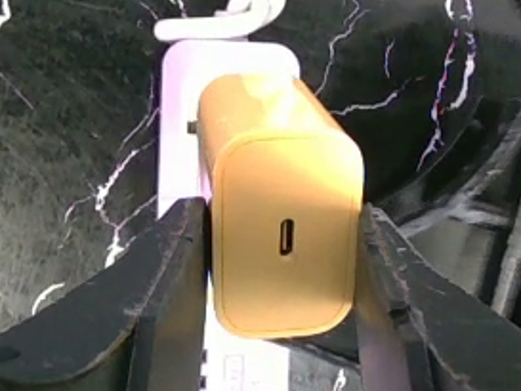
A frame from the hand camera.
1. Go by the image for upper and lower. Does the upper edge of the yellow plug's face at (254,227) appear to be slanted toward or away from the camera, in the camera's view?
Toward.
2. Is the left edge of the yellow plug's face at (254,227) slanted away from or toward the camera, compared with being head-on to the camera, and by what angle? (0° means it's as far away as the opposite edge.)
8° toward.
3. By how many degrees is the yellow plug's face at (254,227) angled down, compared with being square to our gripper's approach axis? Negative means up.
-35
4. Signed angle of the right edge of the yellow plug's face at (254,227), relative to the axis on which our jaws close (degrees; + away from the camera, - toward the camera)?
10
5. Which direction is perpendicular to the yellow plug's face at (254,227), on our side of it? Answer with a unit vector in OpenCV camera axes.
(0.13, 0.32, -0.94)
